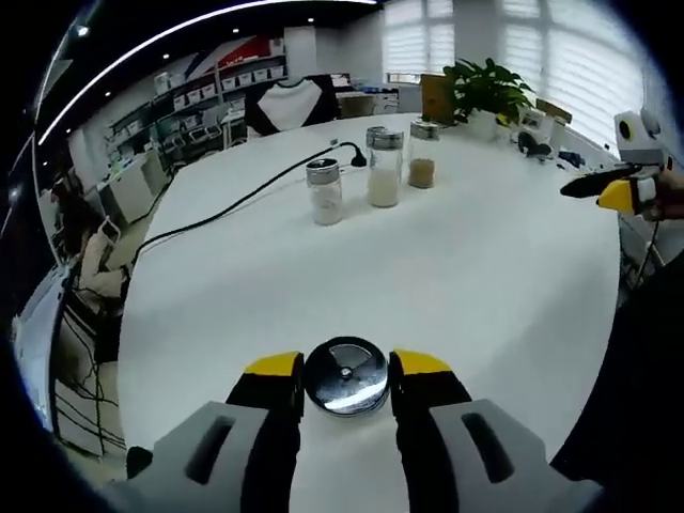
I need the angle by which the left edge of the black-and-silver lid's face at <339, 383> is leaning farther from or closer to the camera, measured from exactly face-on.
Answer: farther from the camera by 2 degrees
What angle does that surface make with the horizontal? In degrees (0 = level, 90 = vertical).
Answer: 17 degrees
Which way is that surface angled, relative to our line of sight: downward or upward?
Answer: upward
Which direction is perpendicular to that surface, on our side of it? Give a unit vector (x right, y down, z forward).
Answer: x=-0.01, y=-0.88, z=-0.48
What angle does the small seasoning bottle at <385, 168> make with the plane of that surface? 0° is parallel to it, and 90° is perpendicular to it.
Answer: 74 degrees
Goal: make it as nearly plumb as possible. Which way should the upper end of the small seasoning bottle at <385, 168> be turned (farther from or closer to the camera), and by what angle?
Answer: 0 degrees
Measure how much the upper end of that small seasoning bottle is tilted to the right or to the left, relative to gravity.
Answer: to the right by 3 degrees
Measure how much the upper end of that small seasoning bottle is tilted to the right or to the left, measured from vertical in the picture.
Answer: to the right by 5 degrees
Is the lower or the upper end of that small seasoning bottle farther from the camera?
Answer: the lower end
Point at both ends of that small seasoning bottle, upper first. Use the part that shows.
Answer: <388, 130> and <381, 207>
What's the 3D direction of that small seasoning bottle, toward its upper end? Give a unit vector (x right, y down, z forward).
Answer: x=-0.02, y=-0.71, z=-0.71
